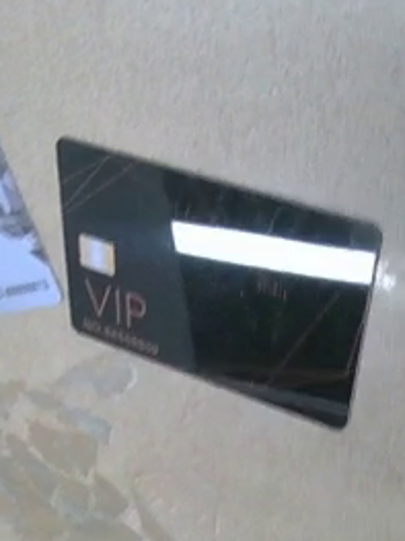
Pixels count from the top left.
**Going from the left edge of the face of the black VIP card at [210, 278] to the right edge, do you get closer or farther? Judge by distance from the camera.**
closer

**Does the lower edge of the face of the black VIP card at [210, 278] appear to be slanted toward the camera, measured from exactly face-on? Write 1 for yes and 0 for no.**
0

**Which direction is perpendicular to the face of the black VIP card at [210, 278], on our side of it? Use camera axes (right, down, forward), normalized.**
[-0.53, 0.36, -0.77]

